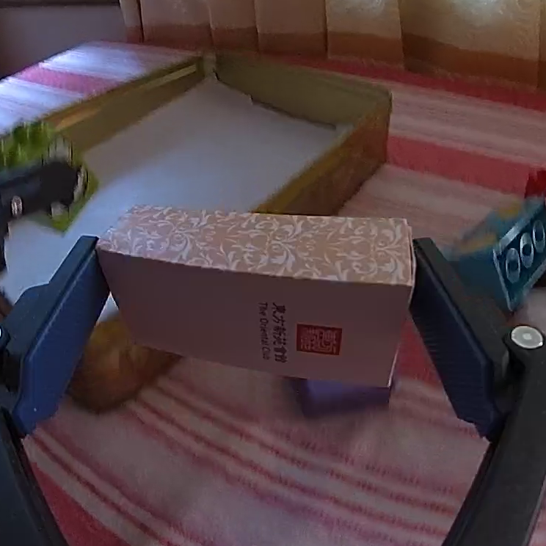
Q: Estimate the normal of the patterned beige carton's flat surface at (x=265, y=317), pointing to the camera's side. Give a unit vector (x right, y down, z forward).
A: [-0.20, 0.64, -0.74]
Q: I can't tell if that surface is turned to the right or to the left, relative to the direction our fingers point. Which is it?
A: Left
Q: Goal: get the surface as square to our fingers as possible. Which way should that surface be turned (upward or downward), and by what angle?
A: Turn it up by 7 deg
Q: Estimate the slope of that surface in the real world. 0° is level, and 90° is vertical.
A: 85 deg
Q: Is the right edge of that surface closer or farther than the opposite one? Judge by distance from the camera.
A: Closer
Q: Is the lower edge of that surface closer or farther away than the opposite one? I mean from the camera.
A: Farther away
